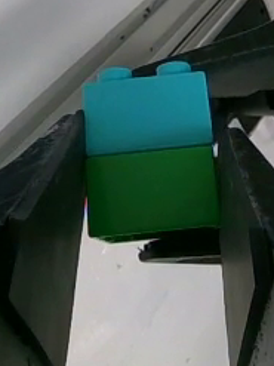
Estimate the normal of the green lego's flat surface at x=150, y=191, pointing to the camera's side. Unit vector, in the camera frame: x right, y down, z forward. (-0.01, -0.02, -1.00)
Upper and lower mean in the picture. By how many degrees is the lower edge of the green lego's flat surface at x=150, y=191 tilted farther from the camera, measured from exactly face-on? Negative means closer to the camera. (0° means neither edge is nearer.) 0
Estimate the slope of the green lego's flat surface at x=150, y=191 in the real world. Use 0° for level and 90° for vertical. 48 deg
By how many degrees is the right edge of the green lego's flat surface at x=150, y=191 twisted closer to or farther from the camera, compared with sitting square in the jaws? Farther from the camera by 3 deg
